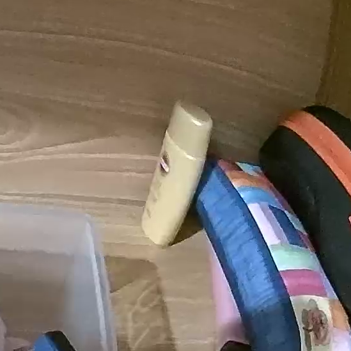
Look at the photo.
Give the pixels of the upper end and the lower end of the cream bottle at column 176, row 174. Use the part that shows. column 194, row 105 and column 153, row 242
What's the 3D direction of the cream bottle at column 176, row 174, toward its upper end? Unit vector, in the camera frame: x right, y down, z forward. x=0.30, y=-0.84, z=-0.45
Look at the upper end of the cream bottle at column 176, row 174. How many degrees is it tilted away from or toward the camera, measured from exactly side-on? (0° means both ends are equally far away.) Toward the camera by 28°.
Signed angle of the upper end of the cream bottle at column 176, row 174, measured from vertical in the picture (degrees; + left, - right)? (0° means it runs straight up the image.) -17
